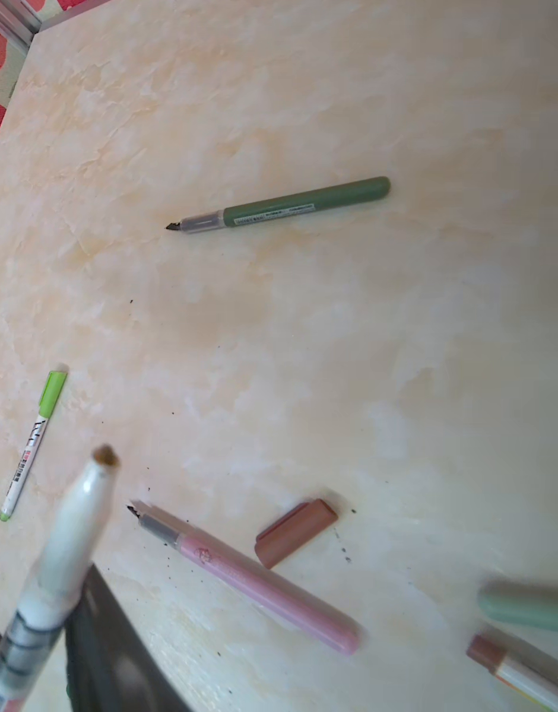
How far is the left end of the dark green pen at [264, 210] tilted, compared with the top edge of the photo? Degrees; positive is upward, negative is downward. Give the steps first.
Ends: left [167, 229]; right [390, 186]
Result: -11

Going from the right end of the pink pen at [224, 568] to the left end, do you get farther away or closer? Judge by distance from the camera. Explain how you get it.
Ends: left [127, 509]; right [357, 648]
Axis, right to left (right, down, forward): (-0.93, -0.18, 0.32)
Result: Farther away.

